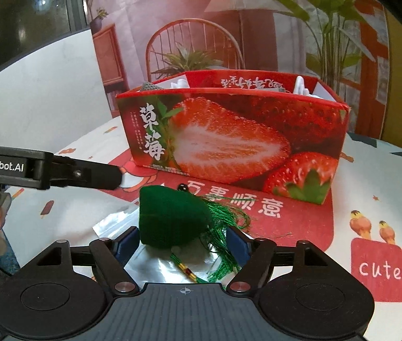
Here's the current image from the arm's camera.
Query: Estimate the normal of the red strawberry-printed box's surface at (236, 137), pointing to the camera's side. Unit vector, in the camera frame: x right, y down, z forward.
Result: (-0.40, 0.55, -0.73)
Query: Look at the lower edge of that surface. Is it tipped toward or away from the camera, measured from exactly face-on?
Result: Away
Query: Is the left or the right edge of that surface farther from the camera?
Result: Left
